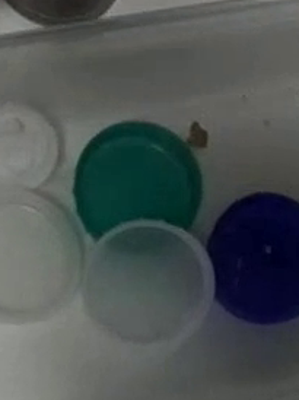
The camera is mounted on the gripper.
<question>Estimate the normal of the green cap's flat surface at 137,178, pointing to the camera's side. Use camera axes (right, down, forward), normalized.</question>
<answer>[0.23, -0.27, -0.93]</answer>
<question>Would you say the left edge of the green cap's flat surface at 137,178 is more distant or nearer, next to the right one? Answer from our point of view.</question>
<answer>nearer</answer>
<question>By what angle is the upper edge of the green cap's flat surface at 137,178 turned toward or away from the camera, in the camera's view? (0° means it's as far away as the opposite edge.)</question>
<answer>17 degrees away from the camera</answer>
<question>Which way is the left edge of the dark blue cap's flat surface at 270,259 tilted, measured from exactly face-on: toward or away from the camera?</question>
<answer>toward the camera</answer>
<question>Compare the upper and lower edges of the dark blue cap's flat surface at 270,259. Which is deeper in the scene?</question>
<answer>the upper edge</answer>
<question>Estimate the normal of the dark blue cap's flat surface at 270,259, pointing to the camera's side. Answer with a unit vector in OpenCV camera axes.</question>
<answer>[0.20, -0.26, -0.94]</answer>
